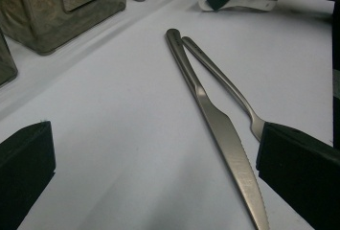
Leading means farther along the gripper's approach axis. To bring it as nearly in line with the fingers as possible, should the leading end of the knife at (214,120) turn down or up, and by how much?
turn it down by 37 degrees
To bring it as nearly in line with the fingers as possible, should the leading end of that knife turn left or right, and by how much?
turn it right by 17 degrees
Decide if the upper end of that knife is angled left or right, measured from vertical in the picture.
left
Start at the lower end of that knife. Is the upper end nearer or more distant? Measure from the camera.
more distant
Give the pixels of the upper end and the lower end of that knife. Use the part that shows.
(165,31) and (273,227)
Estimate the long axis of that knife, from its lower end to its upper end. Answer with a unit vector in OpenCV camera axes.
[-0.32, -0.79, 0.51]
